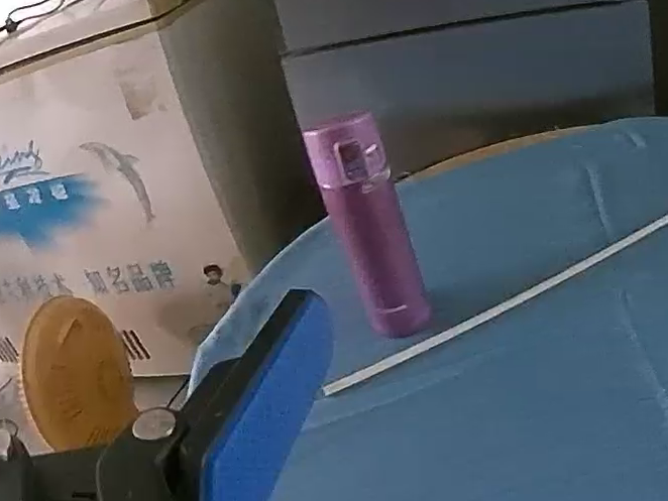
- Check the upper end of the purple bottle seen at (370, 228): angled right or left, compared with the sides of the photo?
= Left
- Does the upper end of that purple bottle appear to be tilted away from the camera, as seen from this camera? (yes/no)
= No
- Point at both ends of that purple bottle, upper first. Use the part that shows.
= (333, 119) and (412, 335)
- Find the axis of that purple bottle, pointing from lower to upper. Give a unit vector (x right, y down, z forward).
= x=-0.32, y=-0.77, z=-0.55
